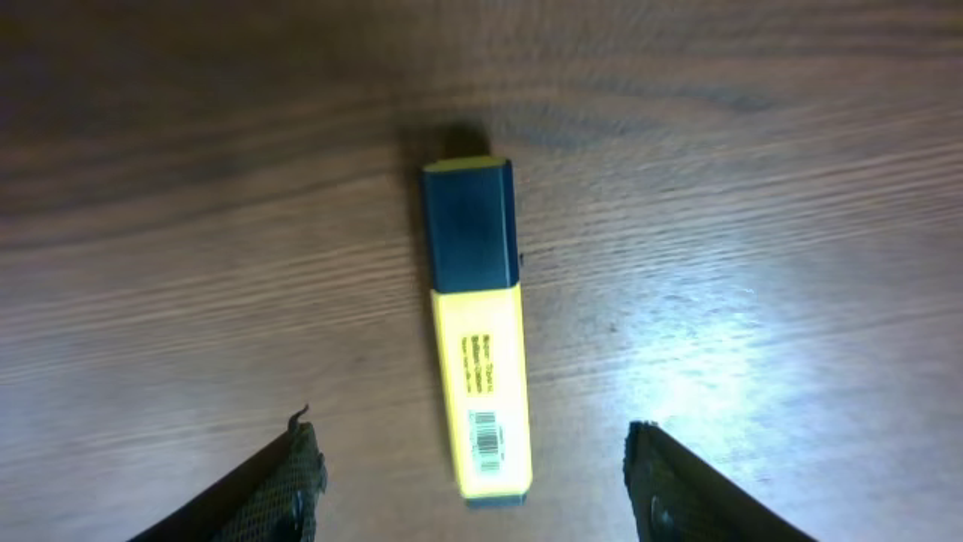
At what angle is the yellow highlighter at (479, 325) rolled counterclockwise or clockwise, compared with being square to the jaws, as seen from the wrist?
5 degrees counterclockwise
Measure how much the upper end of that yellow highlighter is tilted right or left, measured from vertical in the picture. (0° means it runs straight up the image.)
5 degrees left
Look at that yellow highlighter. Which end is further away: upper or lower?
lower
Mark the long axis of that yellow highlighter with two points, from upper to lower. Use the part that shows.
(463, 158) and (497, 505)
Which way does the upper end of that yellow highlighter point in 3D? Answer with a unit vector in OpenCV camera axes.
x=-0.08, y=-0.92, z=-0.39
